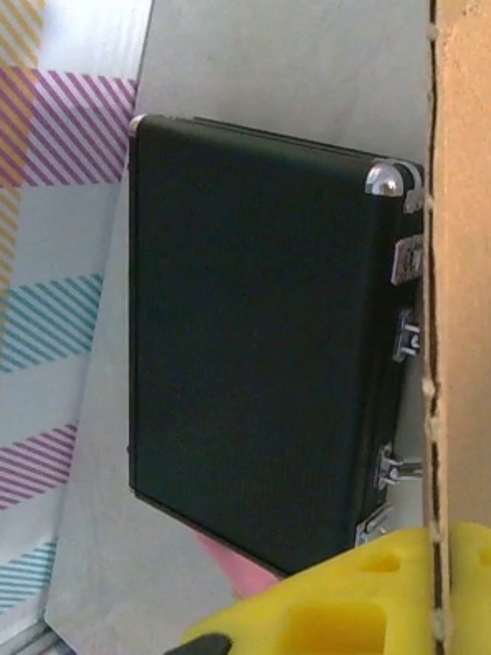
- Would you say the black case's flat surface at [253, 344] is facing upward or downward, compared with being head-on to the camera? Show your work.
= Normal (right, down, forward): x=-0.66, y=0.24, z=-0.71
Result: downward
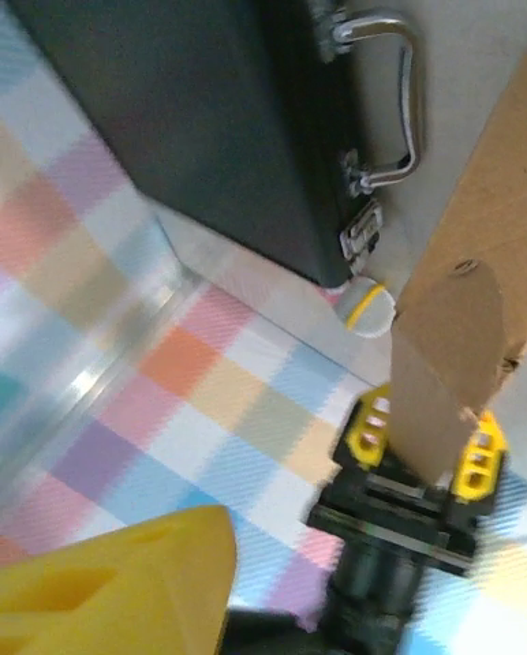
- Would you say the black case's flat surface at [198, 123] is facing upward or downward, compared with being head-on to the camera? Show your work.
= Normal (right, down, forward): x=-0.59, y=0.78, z=-0.23
Result: downward
